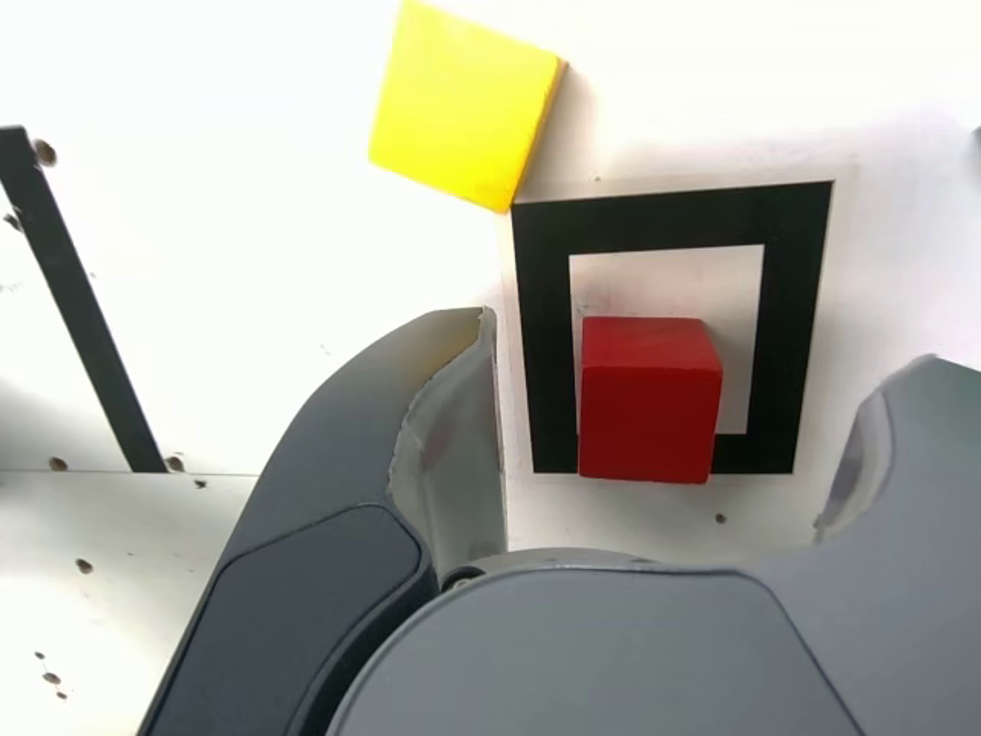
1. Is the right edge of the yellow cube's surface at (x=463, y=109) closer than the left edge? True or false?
True.
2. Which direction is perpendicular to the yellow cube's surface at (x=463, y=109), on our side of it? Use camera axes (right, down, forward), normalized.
(-0.14, 0.44, -0.89)
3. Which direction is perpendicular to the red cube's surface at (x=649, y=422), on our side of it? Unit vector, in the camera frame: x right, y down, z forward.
(-0.16, 0.43, -0.89)
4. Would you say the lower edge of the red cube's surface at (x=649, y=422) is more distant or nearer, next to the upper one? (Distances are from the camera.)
More distant.
